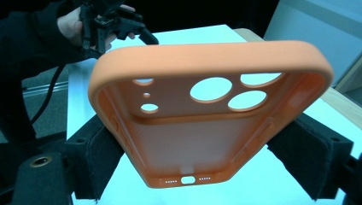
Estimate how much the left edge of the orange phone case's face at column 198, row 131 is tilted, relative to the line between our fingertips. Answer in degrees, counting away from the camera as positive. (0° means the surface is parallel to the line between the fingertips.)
-4

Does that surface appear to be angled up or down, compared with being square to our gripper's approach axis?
Down

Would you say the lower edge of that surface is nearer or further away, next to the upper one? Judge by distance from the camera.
Further away

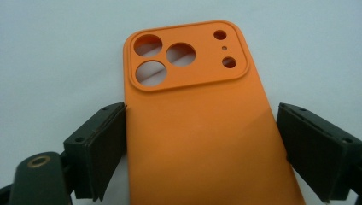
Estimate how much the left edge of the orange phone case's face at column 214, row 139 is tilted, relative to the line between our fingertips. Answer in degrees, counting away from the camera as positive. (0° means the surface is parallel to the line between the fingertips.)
-2

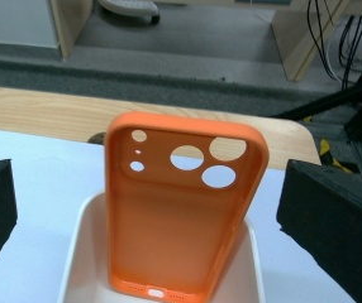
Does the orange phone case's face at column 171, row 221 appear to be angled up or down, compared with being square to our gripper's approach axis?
Down

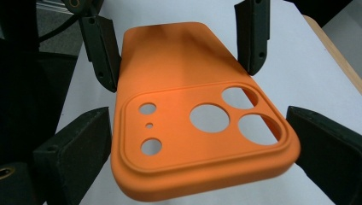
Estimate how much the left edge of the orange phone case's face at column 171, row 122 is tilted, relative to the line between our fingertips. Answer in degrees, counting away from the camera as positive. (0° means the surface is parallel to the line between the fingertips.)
1

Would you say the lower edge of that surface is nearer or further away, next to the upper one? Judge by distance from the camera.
Nearer

